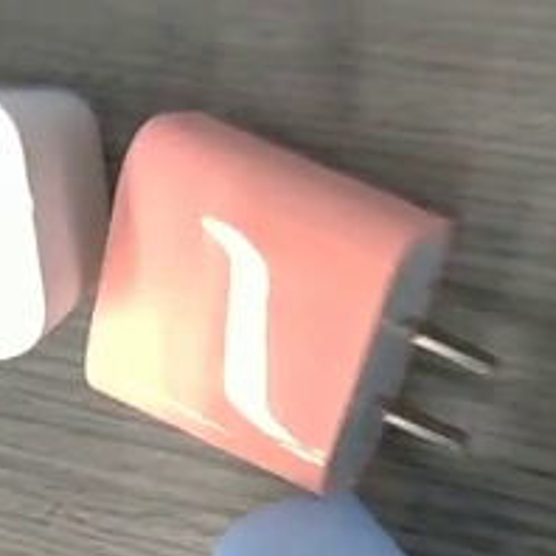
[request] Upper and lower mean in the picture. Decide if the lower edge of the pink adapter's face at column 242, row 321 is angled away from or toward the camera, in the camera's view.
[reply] Away
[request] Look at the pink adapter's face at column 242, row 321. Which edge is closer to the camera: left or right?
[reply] Right
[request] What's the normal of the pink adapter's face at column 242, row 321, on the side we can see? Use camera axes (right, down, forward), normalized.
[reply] (-0.39, 0.17, -0.91)
